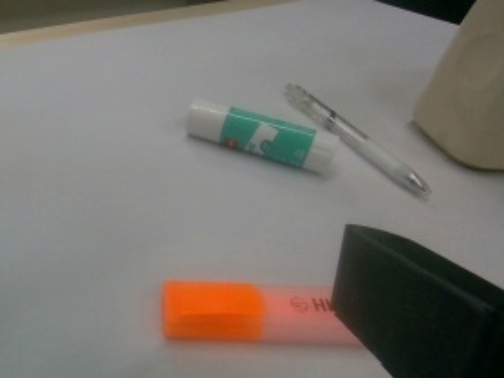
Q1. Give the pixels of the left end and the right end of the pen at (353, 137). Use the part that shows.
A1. (286, 87) and (429, 194)

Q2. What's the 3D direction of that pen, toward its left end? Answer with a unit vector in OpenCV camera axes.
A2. x=-0.51, y=-0.62, z=0.60

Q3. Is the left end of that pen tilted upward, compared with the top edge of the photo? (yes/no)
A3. Yes

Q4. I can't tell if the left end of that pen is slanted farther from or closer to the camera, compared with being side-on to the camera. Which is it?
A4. Farther

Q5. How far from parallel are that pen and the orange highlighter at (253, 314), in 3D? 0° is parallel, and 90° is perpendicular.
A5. 70°

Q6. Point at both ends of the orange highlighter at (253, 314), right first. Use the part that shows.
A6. (359, 321) and (162, 307)

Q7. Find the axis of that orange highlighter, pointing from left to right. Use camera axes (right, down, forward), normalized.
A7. x=0.95, y=0.09, z=0.31

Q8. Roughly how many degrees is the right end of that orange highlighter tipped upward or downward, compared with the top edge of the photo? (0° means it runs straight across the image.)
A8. 4° down

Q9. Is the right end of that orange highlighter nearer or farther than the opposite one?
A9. Farther

